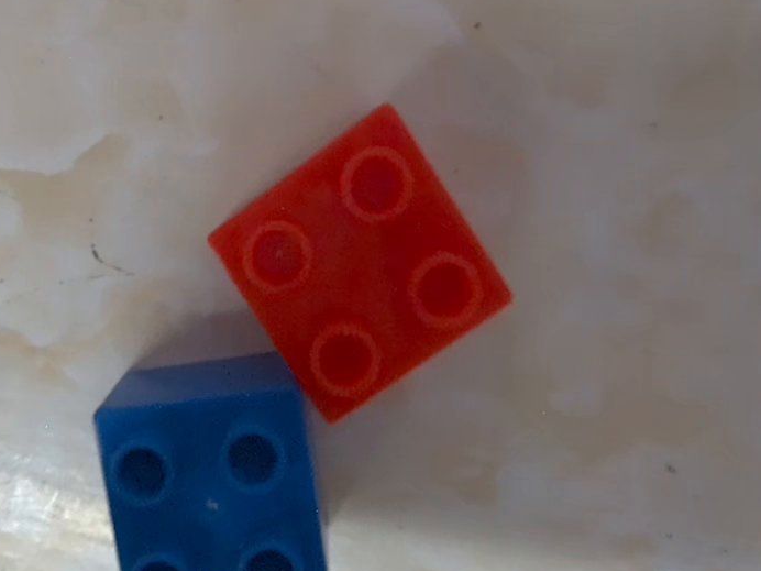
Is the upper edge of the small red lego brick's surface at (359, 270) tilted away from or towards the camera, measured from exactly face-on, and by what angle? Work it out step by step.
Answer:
Normal (right, down, forward): (0.10, 0.10, -0.99)
Result: 5 deg towards.
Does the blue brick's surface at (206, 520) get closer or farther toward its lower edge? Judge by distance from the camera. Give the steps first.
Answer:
Normal (right, down, forward): (0.11, 0.13, -0.99)
Result: Farther.
